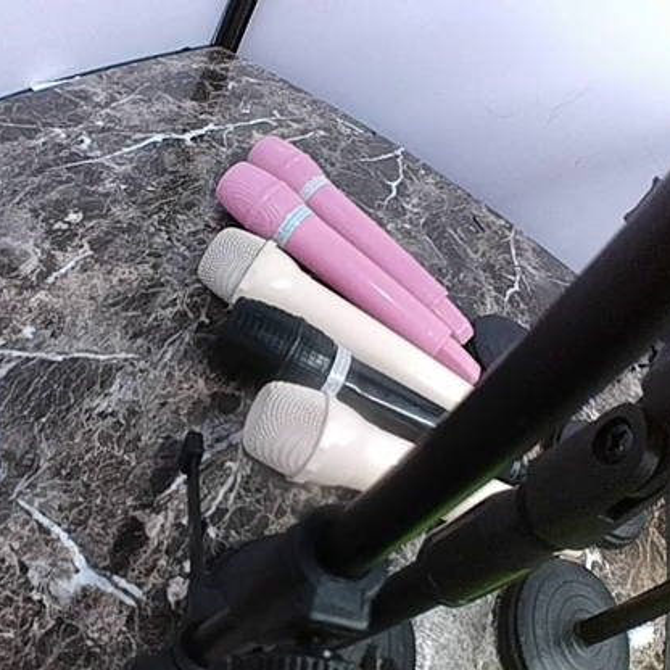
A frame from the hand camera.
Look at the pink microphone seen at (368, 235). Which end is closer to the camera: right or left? Right
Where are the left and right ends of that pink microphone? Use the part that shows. (259, 141) and (472, 335)
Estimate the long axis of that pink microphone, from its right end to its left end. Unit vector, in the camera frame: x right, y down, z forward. (-0.70, -0.70, 0.15)
